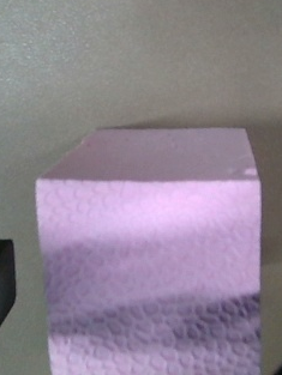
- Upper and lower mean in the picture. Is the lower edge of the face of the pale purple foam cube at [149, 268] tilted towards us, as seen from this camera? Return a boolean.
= False
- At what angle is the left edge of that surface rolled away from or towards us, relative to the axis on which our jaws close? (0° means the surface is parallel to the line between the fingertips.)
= Away from us by 3°.
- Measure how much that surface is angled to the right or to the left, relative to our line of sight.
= To the left by 8°.
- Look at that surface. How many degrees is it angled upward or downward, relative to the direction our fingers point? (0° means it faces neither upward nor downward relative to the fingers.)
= Downward by 4°.
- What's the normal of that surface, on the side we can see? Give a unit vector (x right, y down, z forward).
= x=-0.14, y=0.35, z=-0.93
